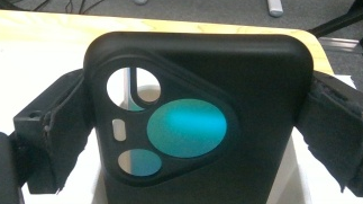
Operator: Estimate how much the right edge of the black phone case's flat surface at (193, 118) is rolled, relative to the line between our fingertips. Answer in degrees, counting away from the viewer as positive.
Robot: 0
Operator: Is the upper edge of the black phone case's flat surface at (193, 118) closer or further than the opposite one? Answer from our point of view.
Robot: Closer.
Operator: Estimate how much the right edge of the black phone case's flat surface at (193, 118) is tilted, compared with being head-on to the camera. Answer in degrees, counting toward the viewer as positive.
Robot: -6
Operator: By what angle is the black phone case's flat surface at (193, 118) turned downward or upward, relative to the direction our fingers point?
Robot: Down by 5 degrees.
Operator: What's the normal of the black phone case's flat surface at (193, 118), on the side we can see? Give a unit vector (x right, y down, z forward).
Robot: (0.04, 0.51, -0.86)
